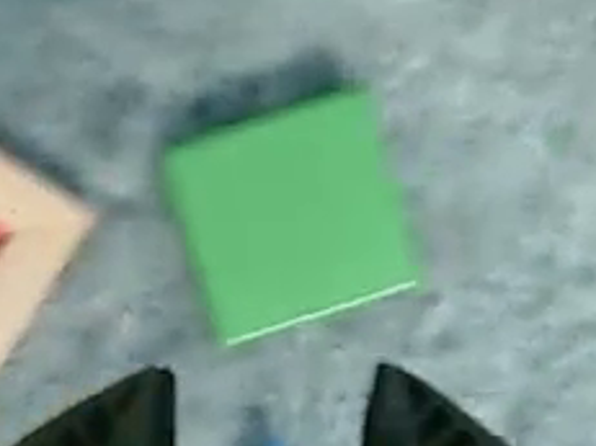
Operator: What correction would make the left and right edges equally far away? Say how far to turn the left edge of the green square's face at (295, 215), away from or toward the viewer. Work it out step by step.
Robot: Normal (right, down, forward): (0.11, 0.09, -0.99)
Result: Turn it 6° away from the viewer
